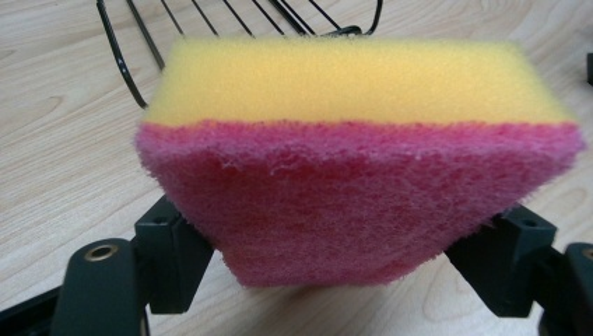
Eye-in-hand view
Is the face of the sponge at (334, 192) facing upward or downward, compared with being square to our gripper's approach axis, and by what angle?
Downward by 42 deg.
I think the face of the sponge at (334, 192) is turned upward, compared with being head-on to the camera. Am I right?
No.
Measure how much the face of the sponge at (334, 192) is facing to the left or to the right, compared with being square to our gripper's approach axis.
To the right by 2 deg.
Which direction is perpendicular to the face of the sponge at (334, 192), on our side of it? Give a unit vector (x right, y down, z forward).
x=0.02, y=0.86, z=-0.51
